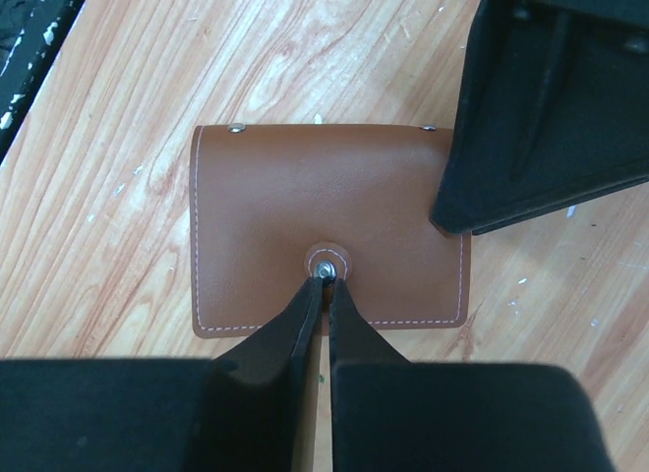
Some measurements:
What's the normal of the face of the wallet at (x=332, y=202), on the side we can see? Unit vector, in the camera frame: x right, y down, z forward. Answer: [0.00, 0.07, -1.00]
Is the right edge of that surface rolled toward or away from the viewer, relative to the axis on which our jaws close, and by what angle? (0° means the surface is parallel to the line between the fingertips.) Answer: Away from the viewer by 2 deg
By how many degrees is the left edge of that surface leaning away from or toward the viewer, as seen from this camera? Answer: Toward the viewer by 1 deg
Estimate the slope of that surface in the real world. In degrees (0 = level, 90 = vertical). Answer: 5 deg
